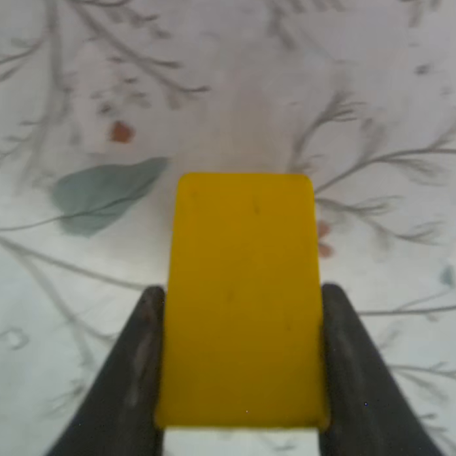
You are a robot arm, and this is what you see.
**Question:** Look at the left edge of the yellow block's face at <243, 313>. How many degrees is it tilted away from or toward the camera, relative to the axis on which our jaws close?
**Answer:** 8 deg toward the camera

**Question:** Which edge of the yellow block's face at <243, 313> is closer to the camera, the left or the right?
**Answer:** the left edge

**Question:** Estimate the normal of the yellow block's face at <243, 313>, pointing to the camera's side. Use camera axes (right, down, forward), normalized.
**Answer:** [0.11, -0.23, -0.97]

